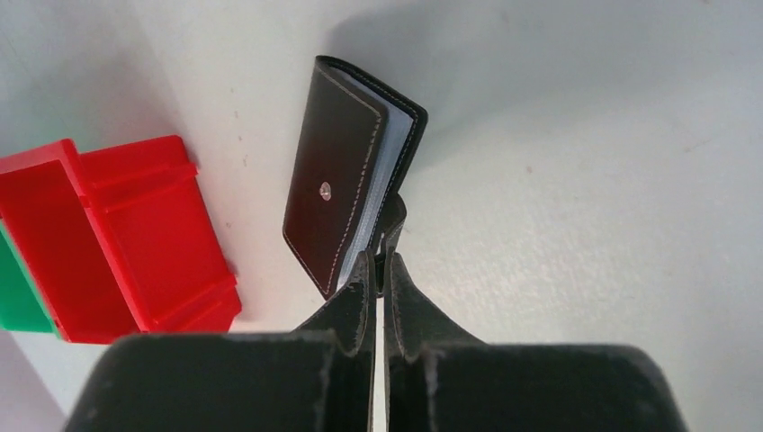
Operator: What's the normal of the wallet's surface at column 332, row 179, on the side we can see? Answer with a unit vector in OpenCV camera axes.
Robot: [-0.74, 0.15, -0.65]
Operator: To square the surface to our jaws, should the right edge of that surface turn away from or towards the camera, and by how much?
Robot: Turn it away from the camera by 48 deg
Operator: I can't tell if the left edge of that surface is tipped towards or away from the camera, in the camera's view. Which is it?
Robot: Away from the camera
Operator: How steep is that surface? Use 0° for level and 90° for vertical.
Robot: 24 deg
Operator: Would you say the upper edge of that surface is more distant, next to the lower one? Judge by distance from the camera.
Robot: No
